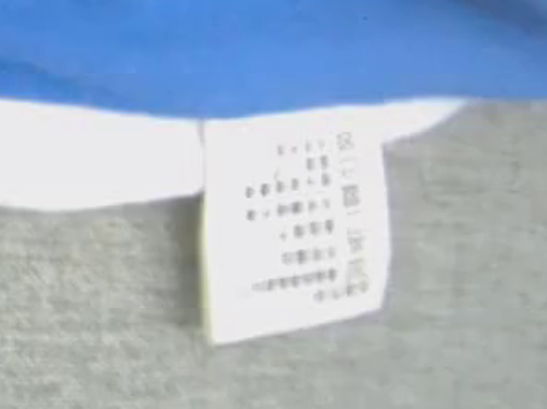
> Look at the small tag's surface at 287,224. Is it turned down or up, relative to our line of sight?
Down
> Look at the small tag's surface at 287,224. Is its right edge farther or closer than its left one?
Farther
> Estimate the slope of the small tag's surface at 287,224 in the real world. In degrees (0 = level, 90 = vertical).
6°
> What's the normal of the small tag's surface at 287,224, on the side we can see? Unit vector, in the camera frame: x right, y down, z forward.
[0.73, 0.24, -0.64]
